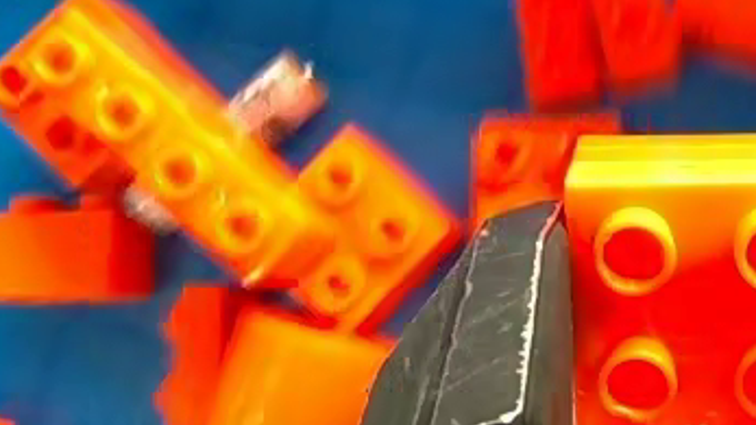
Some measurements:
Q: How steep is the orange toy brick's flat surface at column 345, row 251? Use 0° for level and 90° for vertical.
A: 7 deg
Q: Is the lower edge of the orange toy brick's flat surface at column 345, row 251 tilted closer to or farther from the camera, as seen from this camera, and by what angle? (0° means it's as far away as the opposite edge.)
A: Closer by 4 deg
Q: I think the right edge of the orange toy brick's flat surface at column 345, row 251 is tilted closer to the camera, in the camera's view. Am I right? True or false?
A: True
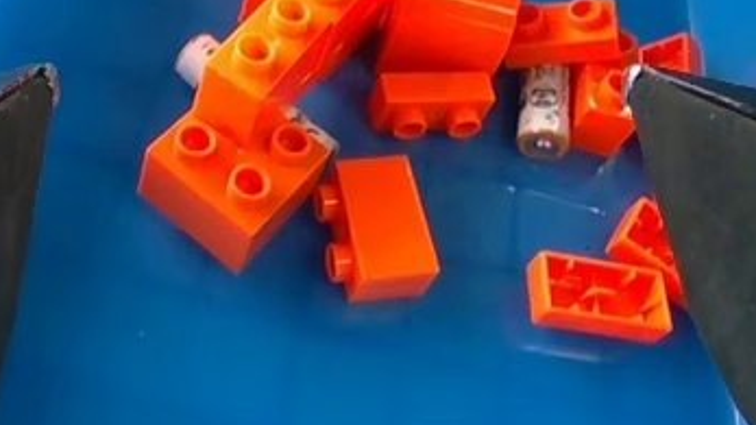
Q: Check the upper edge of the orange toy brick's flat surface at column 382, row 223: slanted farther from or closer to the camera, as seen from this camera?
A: Farther
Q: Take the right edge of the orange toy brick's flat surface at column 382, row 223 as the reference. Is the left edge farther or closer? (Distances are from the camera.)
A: Closer
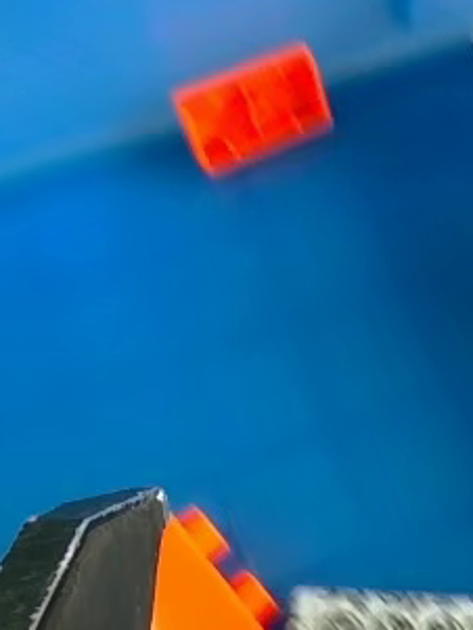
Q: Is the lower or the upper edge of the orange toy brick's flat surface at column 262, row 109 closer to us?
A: Upper
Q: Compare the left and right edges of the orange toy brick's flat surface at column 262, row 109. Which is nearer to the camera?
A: Left
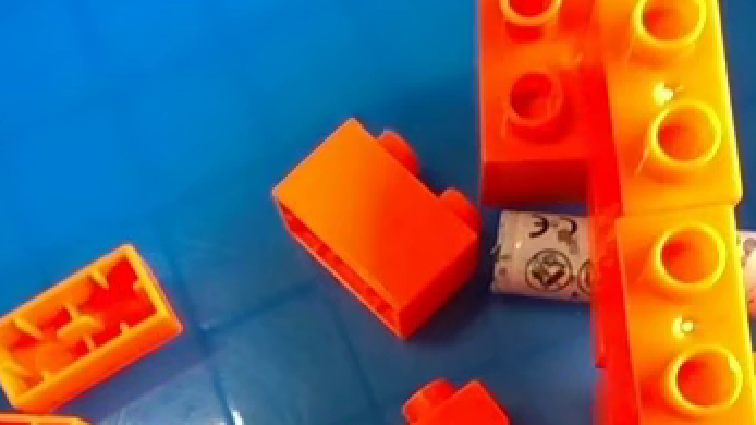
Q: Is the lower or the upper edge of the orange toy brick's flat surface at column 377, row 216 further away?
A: Upper
